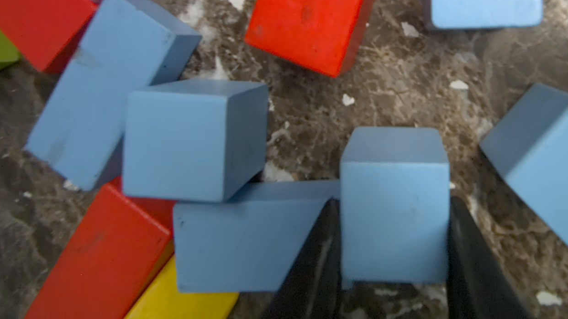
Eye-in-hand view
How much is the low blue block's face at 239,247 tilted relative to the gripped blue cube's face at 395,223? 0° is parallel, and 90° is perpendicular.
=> 2°
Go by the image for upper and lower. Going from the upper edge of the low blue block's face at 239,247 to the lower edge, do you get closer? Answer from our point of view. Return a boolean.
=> False
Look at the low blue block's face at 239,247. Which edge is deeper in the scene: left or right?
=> Left
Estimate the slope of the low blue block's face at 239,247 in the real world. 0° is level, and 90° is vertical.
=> 0°
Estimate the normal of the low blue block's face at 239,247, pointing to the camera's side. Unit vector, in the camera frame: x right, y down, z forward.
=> (-0.35, 0.34, -0.87)
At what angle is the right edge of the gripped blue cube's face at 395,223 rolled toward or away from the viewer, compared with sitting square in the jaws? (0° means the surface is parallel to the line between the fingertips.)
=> 1° toward
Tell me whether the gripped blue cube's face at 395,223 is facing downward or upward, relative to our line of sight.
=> Down
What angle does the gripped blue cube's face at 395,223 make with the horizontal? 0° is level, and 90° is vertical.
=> 2°
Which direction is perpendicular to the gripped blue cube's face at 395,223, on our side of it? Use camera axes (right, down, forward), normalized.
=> (-0.33, 0.31, -0.89)
